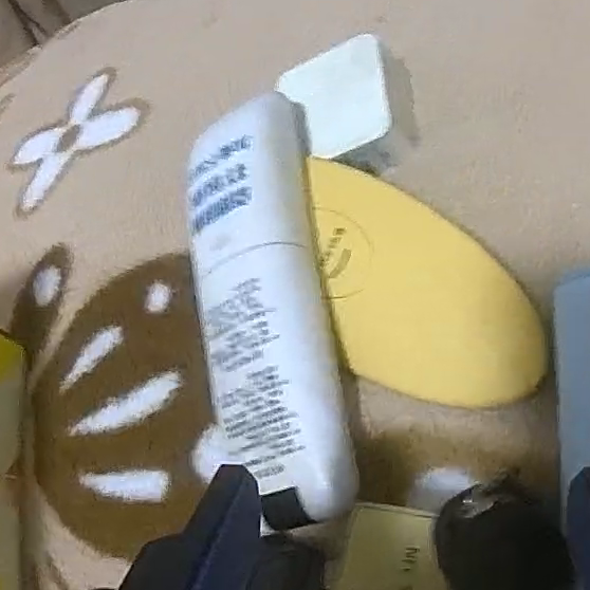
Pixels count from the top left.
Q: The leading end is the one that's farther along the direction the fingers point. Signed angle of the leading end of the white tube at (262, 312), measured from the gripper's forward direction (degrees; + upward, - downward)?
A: 56
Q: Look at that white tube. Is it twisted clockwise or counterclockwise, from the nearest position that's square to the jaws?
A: CCW.
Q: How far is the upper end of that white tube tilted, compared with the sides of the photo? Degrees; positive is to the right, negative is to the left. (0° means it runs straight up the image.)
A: -9
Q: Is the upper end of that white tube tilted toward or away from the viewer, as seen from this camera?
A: Away.
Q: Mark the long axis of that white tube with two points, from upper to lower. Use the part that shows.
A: (233, 98) and (303, 524)
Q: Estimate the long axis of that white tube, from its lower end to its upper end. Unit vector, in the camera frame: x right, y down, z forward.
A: x=-0.17, y=-0.91, z=0.38
